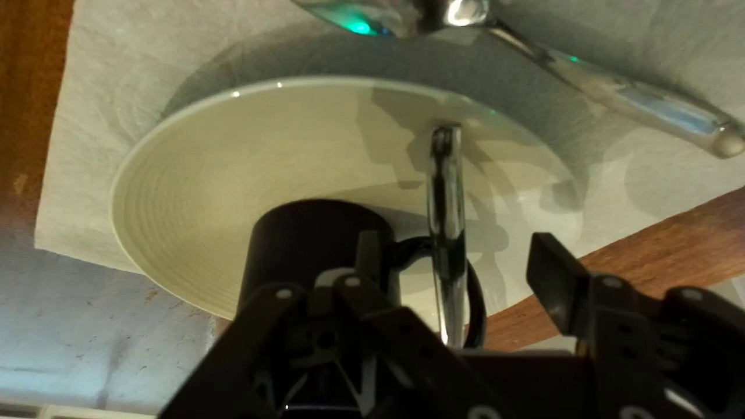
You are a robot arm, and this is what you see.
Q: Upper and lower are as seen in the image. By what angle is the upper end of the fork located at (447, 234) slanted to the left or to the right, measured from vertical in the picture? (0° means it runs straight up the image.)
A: 3 deg to the left
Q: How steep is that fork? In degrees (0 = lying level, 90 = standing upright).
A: 45 deg
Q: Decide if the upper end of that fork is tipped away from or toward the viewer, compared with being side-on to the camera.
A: toward the viewer
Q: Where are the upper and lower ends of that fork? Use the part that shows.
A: (442, 123) and (453, 348)
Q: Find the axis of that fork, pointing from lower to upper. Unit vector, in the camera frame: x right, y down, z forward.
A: [-0.08, -0.99, -0.14]
